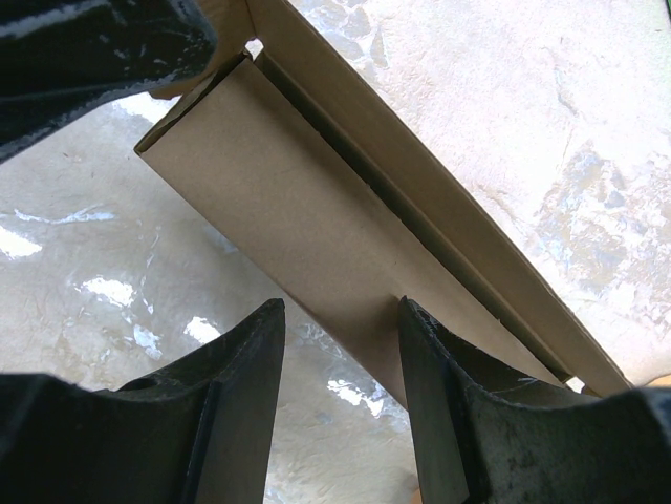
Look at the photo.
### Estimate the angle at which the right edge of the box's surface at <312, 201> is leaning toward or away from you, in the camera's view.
Away from me by 8°

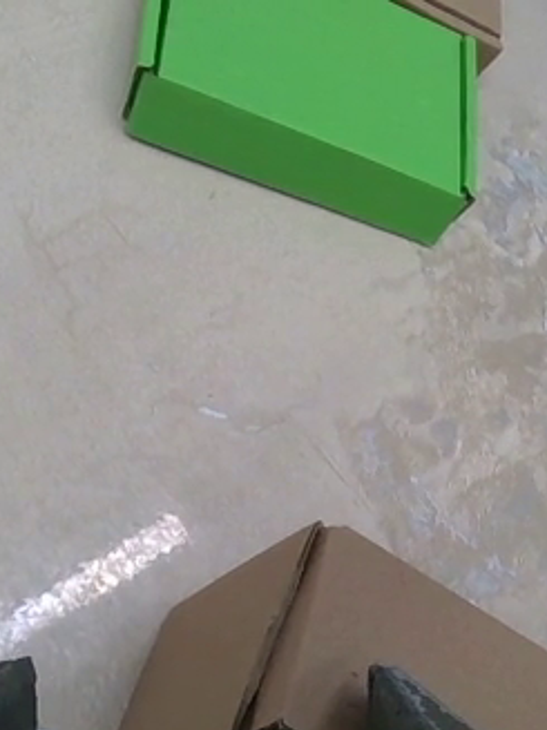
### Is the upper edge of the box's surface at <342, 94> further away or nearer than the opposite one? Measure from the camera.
Further away

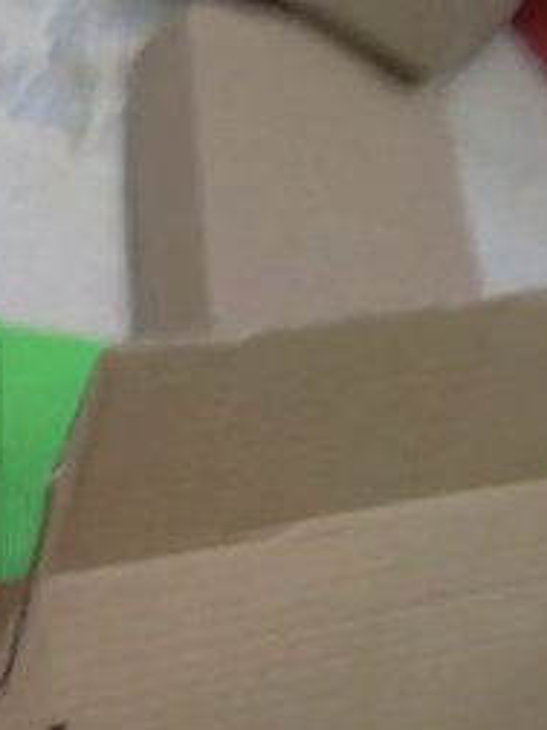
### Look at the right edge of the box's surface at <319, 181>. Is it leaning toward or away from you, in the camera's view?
Away from me

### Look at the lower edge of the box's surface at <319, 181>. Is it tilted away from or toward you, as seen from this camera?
Toward me

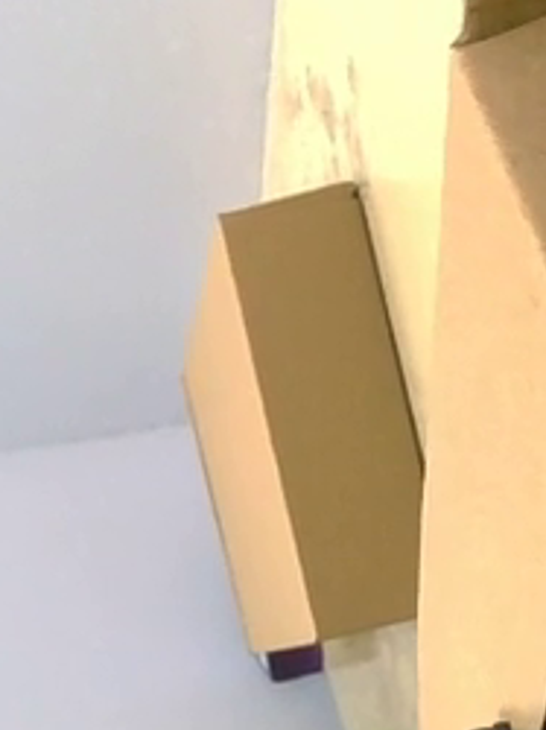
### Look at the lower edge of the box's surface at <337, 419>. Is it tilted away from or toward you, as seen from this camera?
Toward me

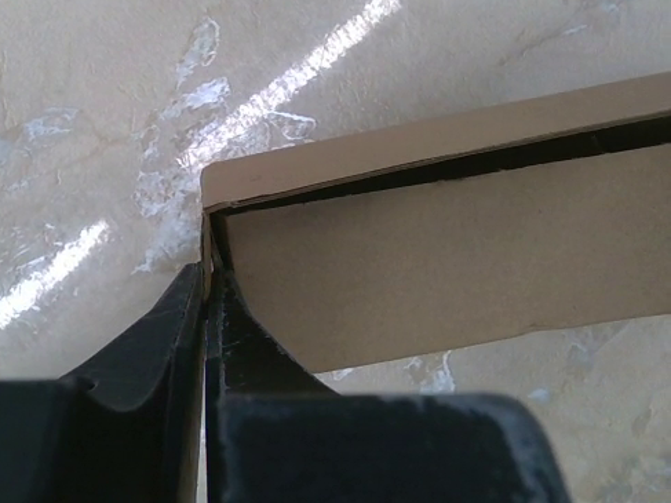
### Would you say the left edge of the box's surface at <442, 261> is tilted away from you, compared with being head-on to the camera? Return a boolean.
False

